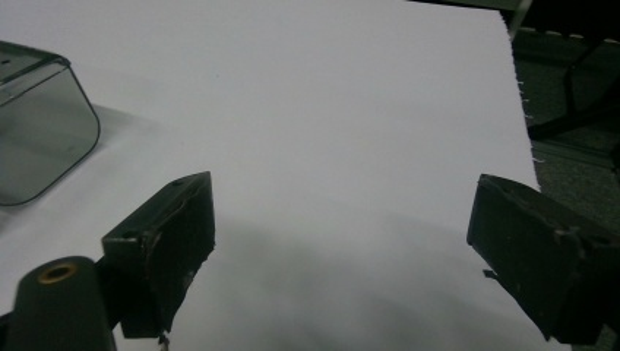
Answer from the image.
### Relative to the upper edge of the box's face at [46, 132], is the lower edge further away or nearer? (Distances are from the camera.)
Further away

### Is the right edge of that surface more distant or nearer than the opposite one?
More distant

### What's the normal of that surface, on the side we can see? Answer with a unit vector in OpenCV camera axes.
[0.95, 0.28, -0.17]

